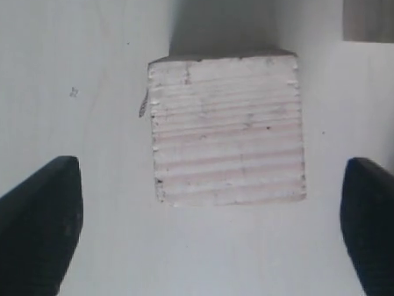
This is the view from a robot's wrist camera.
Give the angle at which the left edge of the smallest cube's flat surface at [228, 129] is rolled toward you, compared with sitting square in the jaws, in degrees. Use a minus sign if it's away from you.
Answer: -4
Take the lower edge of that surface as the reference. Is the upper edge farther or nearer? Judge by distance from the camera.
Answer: Nearer.
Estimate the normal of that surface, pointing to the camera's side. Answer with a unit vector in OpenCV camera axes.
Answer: [-0.09, 0.22, -0.97]
